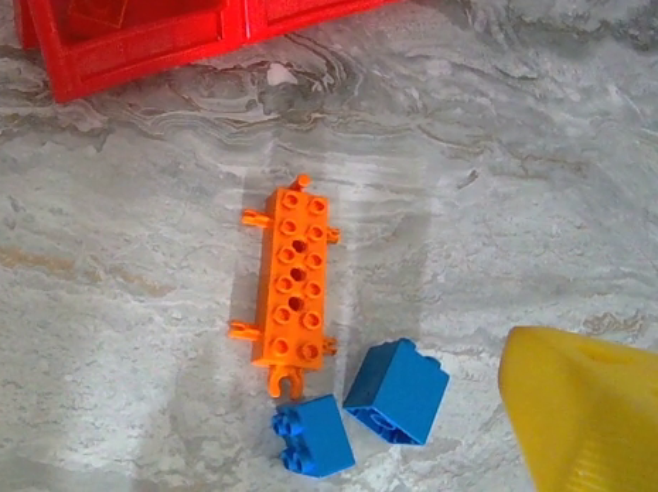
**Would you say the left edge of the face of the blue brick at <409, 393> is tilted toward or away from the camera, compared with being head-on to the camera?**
Toward the camera

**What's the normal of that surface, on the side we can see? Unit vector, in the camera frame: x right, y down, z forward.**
(0.42, -0.30, -0.86)

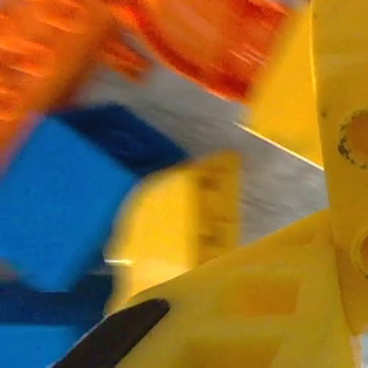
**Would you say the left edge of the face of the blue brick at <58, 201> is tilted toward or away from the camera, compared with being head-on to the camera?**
Away from the camera

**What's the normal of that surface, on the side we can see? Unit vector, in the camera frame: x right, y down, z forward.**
(-0.48, 0.18, -0.86)

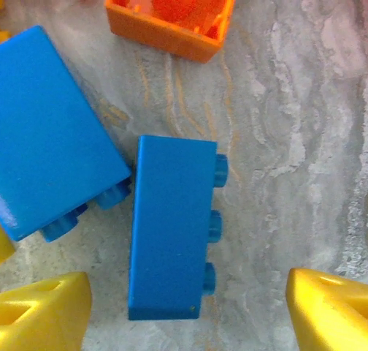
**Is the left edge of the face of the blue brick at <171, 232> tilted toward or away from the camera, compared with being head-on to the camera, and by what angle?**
Toward the camera by 8 degrees

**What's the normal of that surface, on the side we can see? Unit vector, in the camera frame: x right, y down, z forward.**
(0.17, 0.13, -0.98)

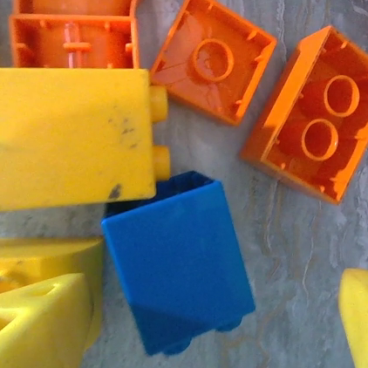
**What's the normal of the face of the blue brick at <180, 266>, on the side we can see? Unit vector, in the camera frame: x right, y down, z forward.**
(0.18, 0.11, -0.98)

